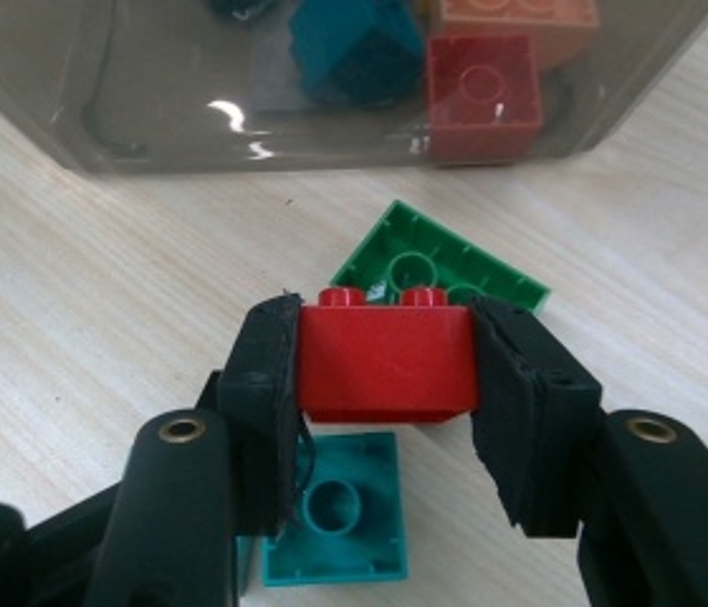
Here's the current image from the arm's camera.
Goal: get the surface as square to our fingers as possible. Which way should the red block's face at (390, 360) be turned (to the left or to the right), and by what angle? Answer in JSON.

{"turn": "left", "degrees": 1}

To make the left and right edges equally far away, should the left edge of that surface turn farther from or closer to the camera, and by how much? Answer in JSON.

{"turn": "farther", "degrees": 7}

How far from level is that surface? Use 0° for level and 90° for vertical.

5 deg

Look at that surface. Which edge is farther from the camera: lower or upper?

Upper

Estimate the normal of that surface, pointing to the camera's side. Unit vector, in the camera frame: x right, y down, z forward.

x=0.06, y=-0.31, z=-0.95

